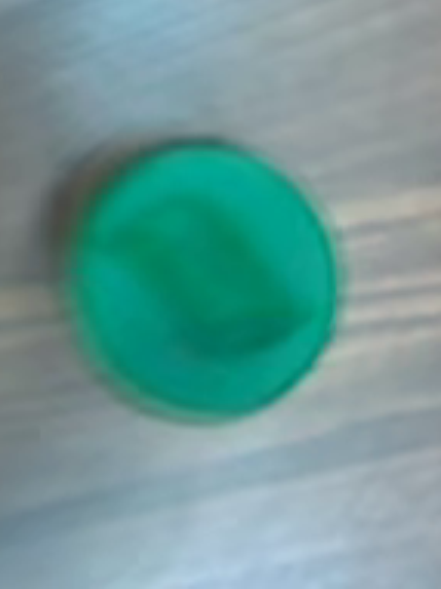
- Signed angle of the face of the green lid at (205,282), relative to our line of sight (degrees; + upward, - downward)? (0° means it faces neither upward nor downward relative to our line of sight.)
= -12
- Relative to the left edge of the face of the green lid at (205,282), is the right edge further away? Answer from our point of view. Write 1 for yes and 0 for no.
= 1
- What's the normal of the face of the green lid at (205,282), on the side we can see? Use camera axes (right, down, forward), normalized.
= x=0.21, y=0.21, z=-0.95
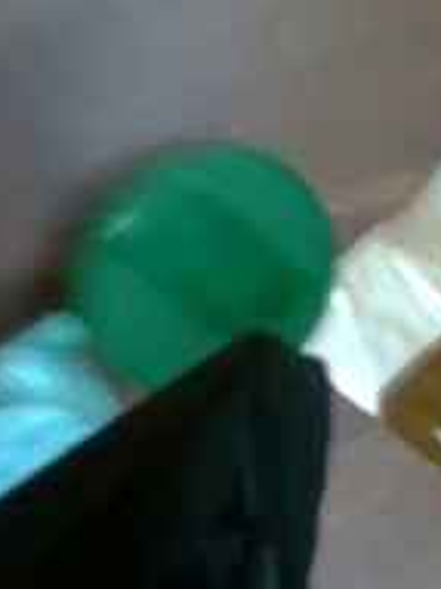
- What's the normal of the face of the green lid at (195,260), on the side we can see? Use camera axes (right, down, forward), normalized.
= x=0.17, y=0.11, z=-0.98
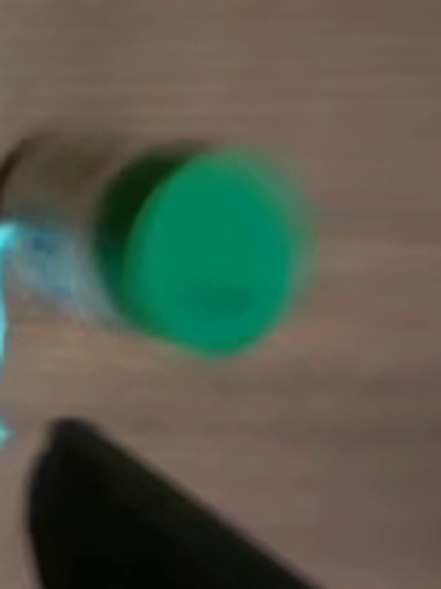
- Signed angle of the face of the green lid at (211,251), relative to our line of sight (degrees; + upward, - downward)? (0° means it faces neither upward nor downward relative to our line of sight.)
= -12
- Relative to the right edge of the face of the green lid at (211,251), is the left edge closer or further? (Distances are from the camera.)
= Closer.
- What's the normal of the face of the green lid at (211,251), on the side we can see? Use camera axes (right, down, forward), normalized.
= x=0.68, y=0.19, z=-0.71
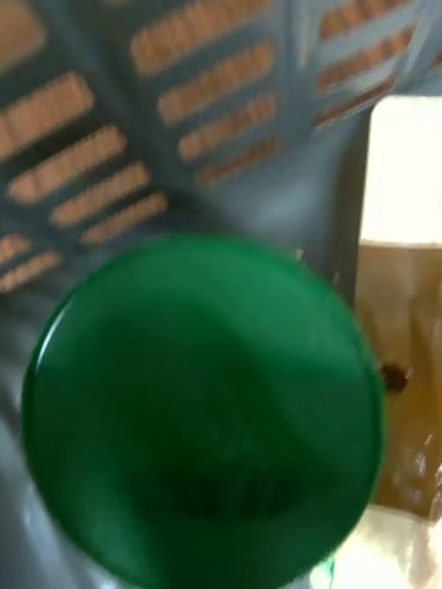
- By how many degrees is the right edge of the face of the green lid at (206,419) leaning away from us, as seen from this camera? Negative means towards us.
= -6
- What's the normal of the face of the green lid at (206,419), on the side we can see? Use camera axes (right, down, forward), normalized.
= x=-0.07, y=-0.03, z=-1.00
